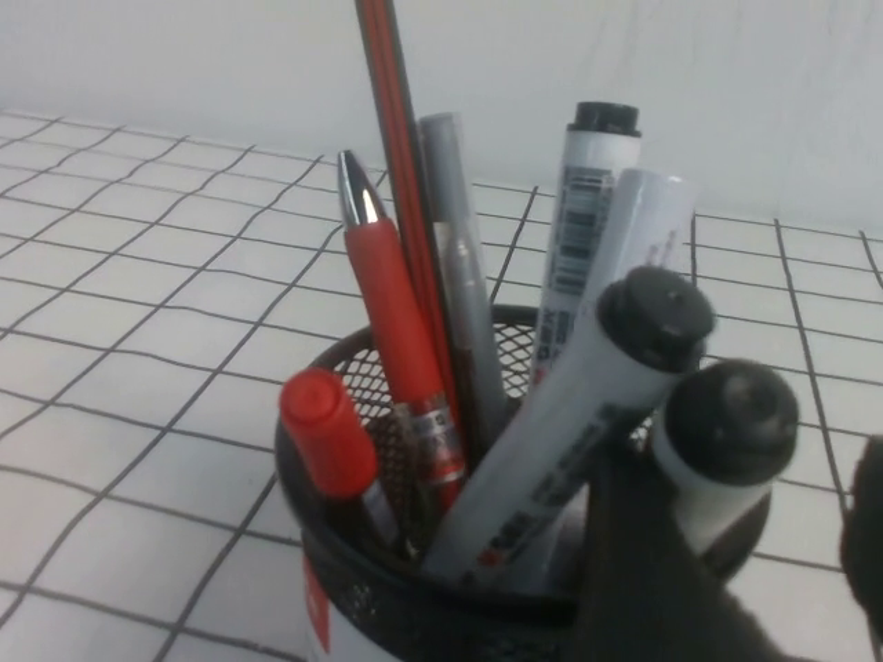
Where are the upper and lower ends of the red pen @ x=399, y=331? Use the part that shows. x=343, y=151 and x=455, y=509
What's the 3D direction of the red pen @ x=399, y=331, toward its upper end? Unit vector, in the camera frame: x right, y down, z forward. [-0.30, -0.95, -0.05]
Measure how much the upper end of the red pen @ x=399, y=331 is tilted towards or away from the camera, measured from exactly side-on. towards by 2°
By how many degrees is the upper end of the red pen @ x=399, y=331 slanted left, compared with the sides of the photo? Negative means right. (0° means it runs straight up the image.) 17
